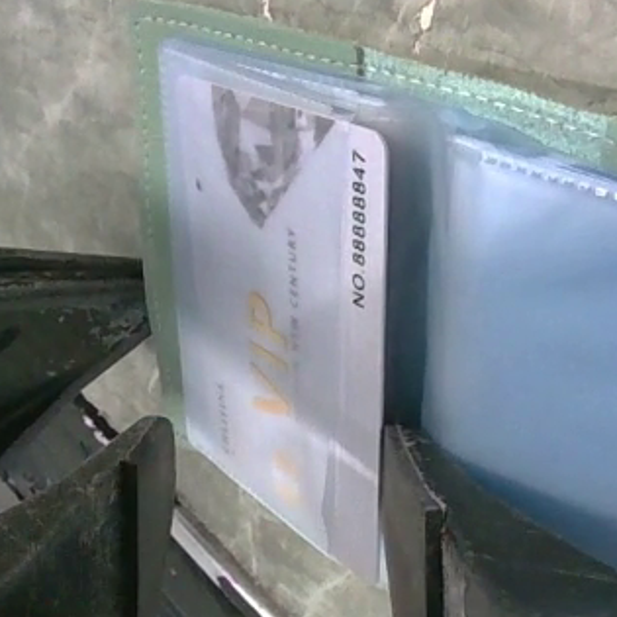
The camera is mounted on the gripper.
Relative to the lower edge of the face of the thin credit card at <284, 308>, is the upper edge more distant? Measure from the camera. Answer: no
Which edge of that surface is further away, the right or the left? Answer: the left edge
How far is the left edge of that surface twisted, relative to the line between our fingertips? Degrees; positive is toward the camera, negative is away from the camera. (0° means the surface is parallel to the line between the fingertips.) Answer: -48
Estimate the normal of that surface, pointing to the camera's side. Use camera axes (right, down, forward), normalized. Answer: [-0.74, 0.34, -0.57]
